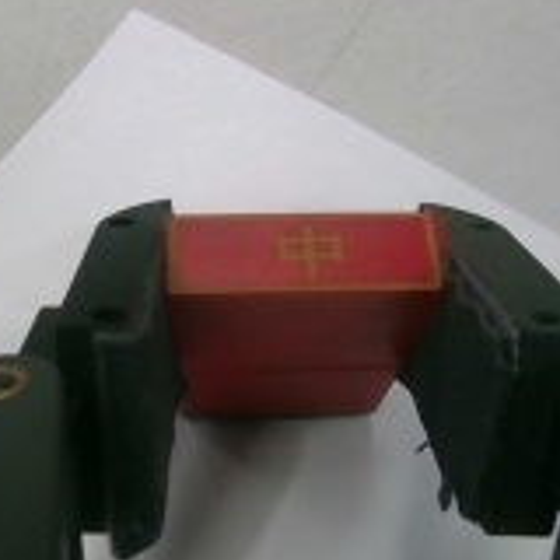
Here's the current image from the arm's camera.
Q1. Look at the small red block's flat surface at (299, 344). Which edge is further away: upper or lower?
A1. lower

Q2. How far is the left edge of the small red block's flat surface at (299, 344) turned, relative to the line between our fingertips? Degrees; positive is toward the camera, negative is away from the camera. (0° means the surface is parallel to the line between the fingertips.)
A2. 3

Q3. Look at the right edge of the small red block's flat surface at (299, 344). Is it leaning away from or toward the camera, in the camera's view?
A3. away

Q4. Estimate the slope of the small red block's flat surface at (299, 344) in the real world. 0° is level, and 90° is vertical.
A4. 88°

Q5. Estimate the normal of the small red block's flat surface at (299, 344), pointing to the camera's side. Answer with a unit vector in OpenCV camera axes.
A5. x=0.07, y=0.87, z=-0.50

